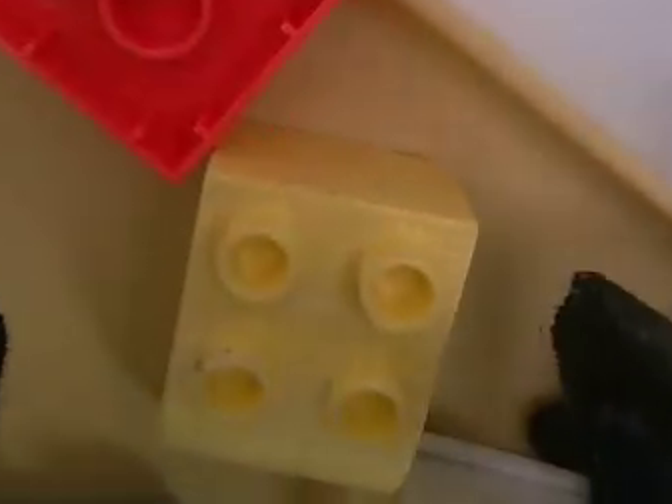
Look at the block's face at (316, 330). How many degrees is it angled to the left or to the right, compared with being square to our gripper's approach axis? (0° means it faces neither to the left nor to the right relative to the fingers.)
to the left by 5°
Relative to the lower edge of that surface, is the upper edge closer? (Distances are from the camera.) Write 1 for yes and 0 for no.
1
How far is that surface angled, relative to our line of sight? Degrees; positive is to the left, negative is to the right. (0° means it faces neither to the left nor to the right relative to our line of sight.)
2
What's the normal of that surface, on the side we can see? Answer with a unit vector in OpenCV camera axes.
(-0.01, 0.43, -0.90)
